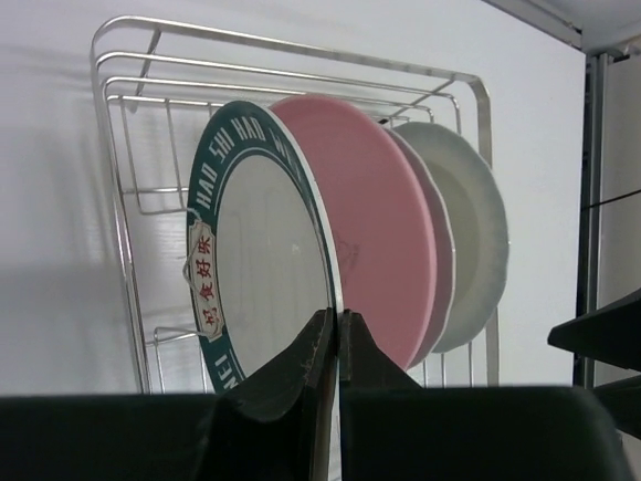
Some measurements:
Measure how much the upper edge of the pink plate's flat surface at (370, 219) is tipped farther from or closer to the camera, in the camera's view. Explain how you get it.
Normal (right, down, forward): (-0.67, 0.04, -0.74)
Result: 0°.

